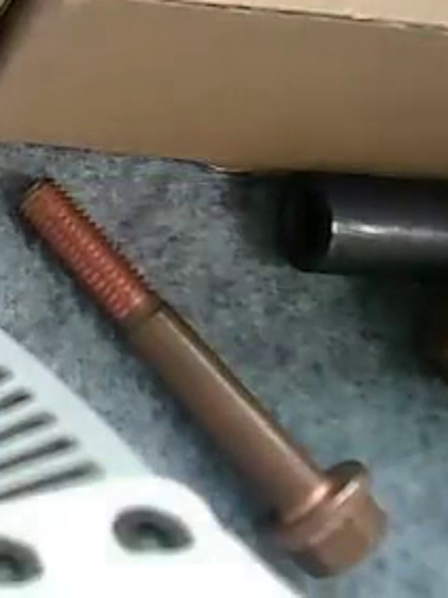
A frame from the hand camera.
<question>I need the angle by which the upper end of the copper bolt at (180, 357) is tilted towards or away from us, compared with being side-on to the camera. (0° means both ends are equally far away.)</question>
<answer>2 degrees towards</answer>
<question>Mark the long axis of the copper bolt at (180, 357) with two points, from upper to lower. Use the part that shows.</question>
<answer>(29, 188) and (360, 560)</answer>
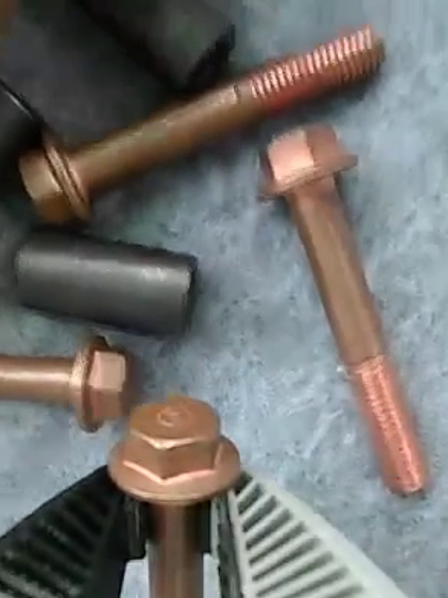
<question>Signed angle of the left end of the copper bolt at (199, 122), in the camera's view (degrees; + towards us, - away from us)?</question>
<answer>6</answer>
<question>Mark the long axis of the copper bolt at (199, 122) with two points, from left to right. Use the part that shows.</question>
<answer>(30, 197) and (382, 41)</answer>
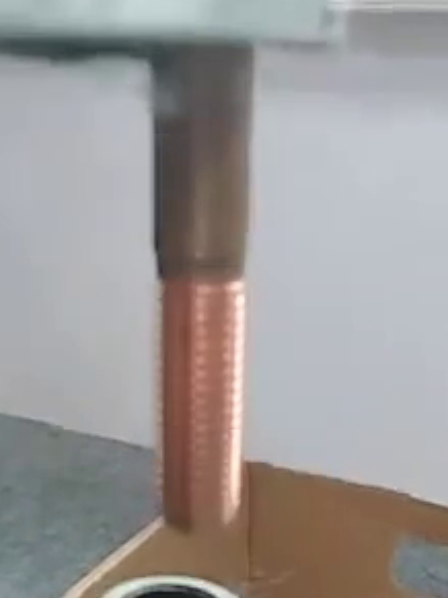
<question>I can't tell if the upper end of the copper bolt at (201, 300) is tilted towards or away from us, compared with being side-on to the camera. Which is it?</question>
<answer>Towards</answer>
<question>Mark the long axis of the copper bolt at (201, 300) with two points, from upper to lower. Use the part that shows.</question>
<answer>(204, 46) and (198, 531)</answer>
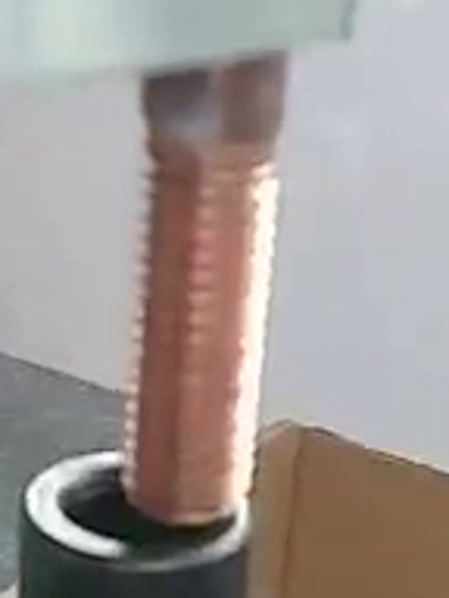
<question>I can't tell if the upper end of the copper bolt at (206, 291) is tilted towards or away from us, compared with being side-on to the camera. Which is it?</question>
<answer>Towards</answer>
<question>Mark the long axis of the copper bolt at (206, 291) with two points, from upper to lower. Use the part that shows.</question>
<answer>(227, 51) and (185, 525)</answer>
